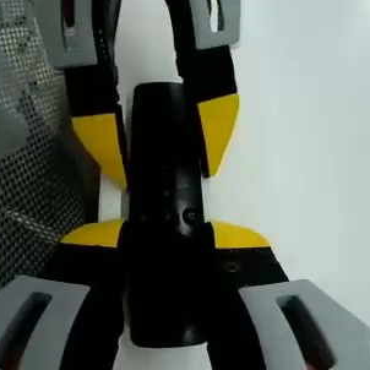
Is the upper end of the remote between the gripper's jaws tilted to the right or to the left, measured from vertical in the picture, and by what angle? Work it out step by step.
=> Ends: upper (164, 82); lower (162, 347)
Result: 0 deg
